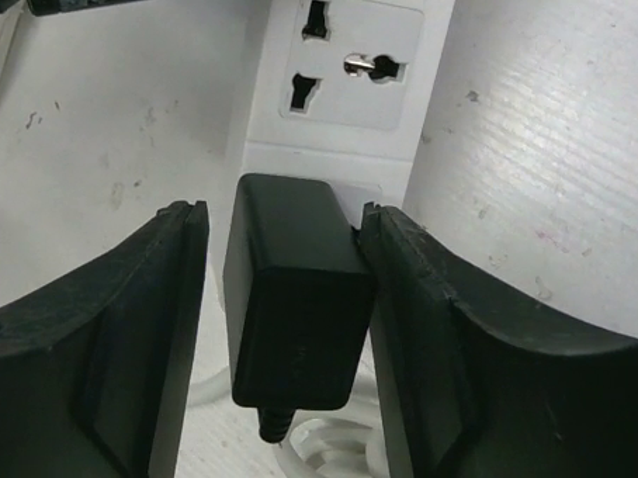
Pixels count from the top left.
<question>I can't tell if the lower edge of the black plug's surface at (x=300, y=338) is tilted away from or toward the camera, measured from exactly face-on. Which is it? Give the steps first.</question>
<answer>Normal (right, down, forward): x=0.14, y=0.46, z=-0.88
Result: away from the camera</answer>
